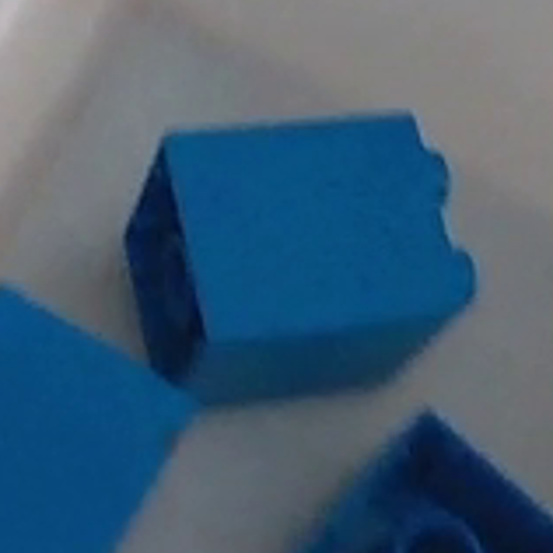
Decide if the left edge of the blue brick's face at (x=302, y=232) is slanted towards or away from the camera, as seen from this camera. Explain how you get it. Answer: Normal (right, down, forward): [0.27, -0.41, -0.87]
Result: towards
